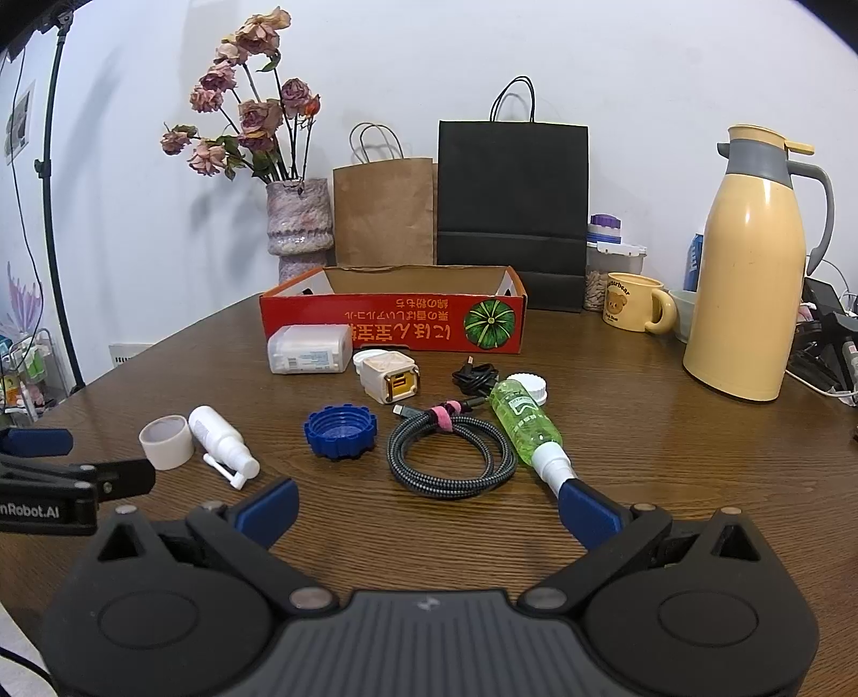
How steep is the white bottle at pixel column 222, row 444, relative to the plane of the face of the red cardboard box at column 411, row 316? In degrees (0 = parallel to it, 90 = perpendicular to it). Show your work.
Ends: lower column 251, row 480; upper column 196, row 408
Axis, upper to lower (right, down, forward): [0.75, 0.41, -0.52]
Other normal: [-0.11, 0.39, -0.92]
Result: 34 degrees
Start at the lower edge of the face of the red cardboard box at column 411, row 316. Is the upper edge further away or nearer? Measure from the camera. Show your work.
Normal (right, down, forward): [-0.11, 0.39, -0.92]
Result: nearer
